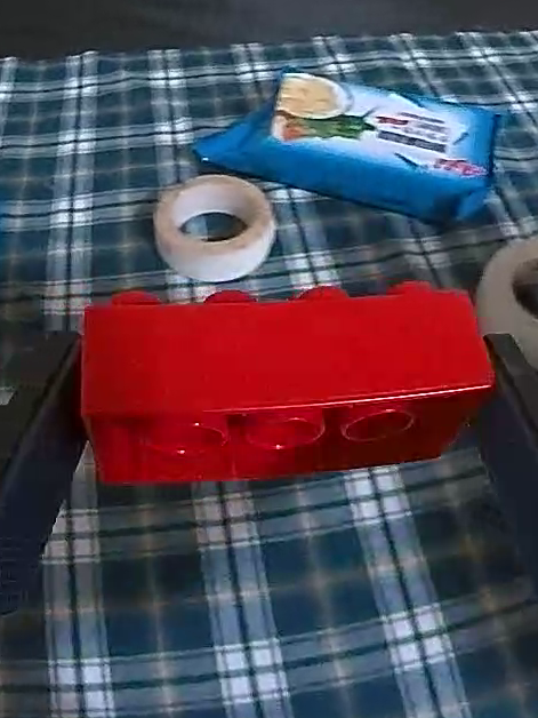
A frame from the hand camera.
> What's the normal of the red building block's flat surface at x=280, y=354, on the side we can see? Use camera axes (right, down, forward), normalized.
[0.08, -0.47, -0.88]
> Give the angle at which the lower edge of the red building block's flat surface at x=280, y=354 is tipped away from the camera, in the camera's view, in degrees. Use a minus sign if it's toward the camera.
-29
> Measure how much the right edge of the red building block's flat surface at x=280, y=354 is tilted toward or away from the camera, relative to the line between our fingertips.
4° away
